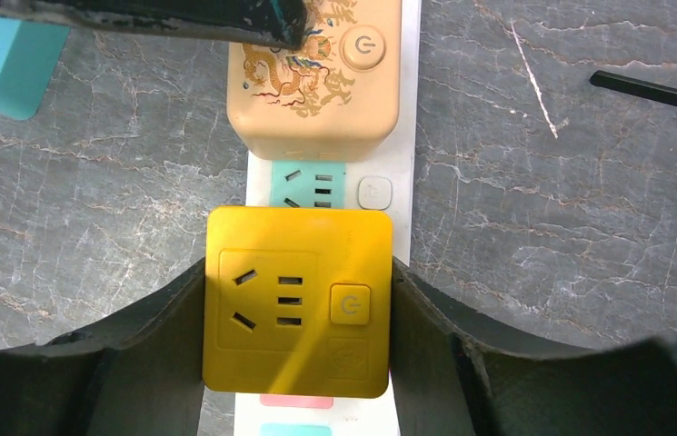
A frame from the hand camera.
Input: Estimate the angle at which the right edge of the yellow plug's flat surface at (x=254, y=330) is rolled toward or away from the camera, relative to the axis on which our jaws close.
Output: toward by 2 degrees
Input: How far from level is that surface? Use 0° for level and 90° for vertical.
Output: 3 degrees
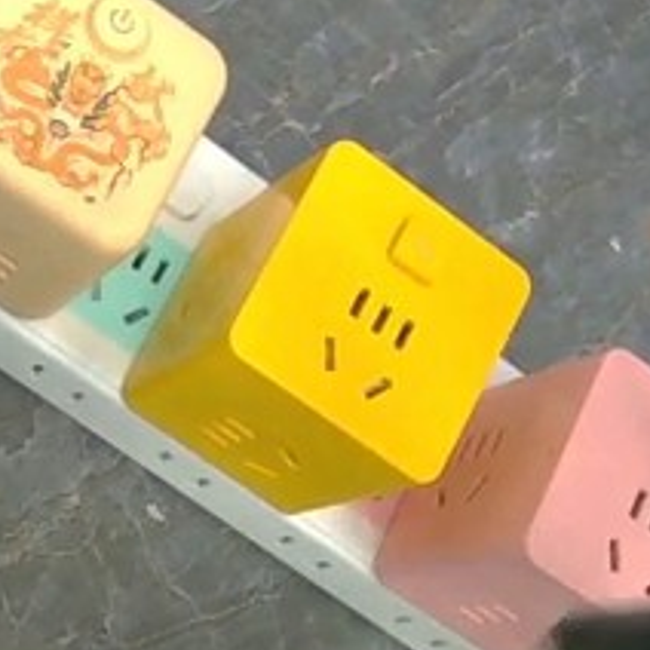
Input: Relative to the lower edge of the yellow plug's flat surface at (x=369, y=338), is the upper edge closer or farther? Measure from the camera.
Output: farther
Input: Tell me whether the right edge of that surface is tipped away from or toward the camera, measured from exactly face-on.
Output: away
